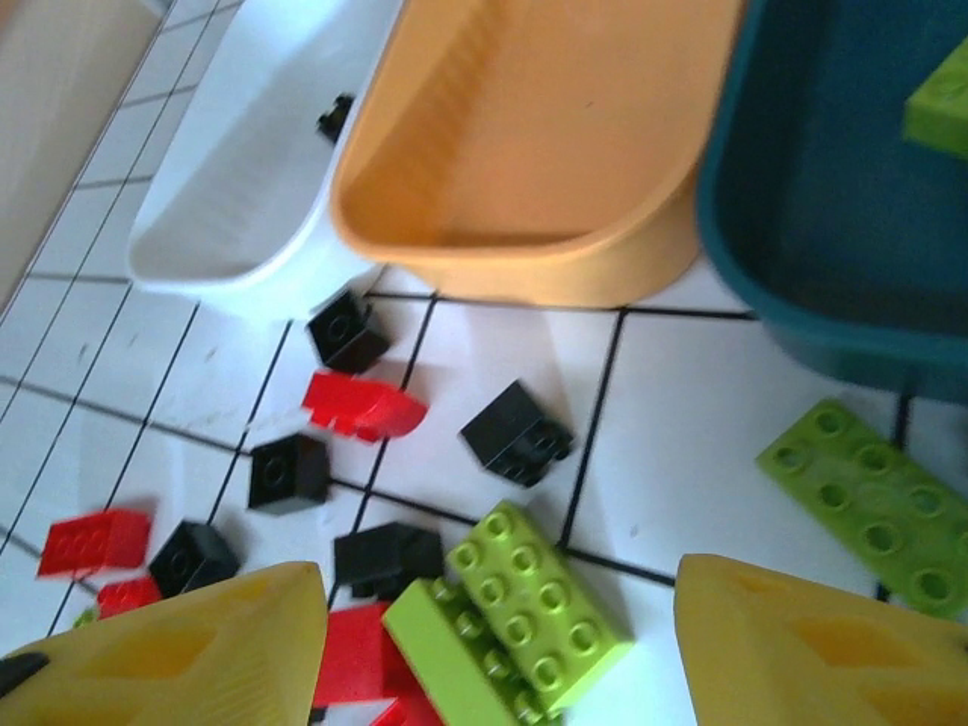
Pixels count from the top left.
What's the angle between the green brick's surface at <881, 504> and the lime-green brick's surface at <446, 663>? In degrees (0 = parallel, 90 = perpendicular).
2°
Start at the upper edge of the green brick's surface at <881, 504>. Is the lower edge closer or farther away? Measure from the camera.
closer
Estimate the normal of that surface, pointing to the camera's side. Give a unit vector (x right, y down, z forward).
[-0.51, -0.36, -0.78]
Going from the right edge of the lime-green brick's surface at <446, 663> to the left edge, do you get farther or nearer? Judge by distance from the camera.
farther
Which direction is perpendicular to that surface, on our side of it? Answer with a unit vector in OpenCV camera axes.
[-0.48, -0.37, -0.80]
